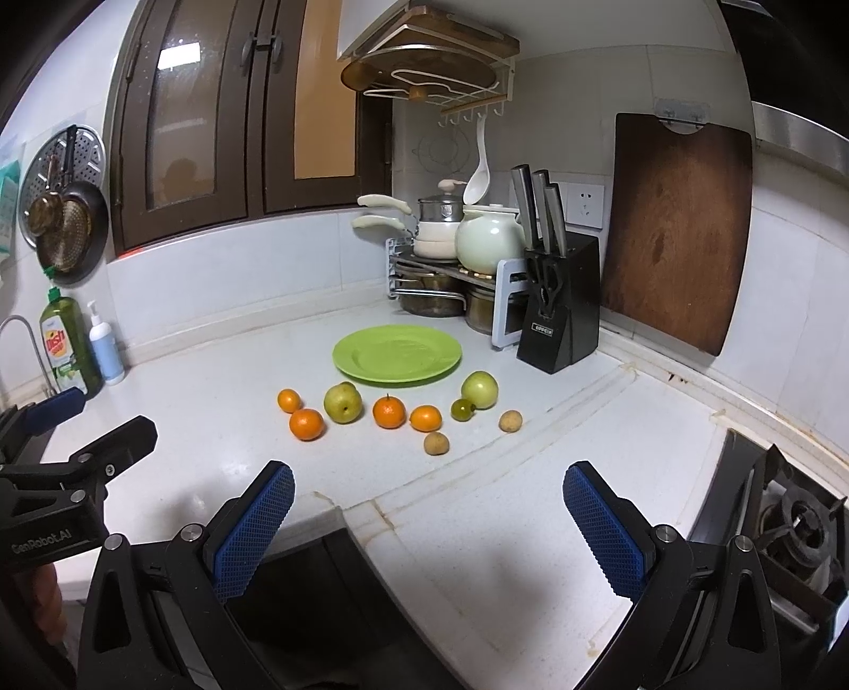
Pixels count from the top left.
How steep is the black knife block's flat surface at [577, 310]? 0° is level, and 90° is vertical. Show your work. Normal (right, down, forward): x=0.57, y=0.34, z=-0.75
Up: x=0.01, y=-0.91, z=-0.42
Result: 89 deg.
